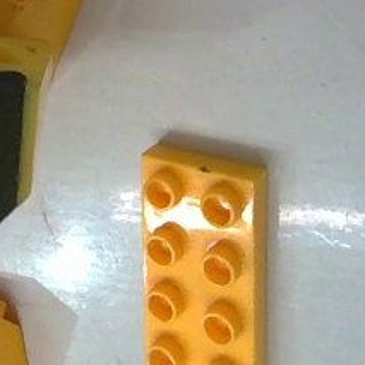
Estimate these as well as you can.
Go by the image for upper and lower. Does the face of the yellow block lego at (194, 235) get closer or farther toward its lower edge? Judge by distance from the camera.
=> farther
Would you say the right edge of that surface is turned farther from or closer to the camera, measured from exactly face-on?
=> closer
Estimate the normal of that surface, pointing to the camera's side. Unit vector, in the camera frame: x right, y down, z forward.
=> [-0.44, 0.36, -0.82]
